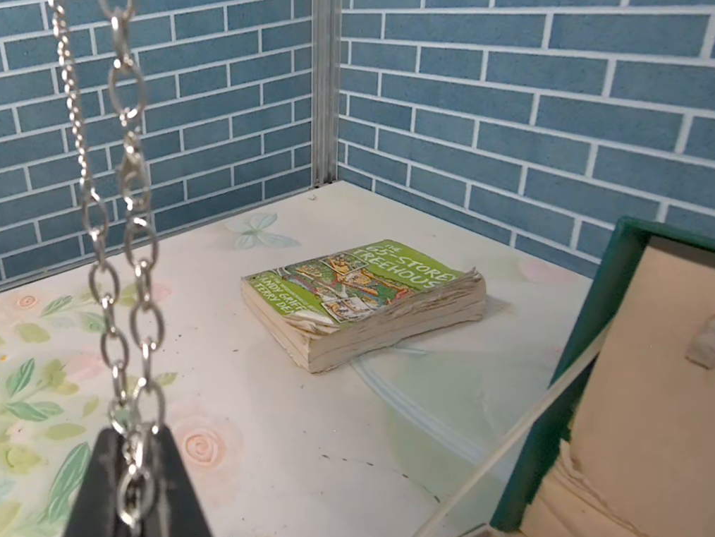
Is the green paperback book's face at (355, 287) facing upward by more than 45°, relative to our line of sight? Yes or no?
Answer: yes
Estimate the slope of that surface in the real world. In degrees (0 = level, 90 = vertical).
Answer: 3°
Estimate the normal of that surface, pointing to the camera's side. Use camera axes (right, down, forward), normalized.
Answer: (0.05, -0.88, -0.47)
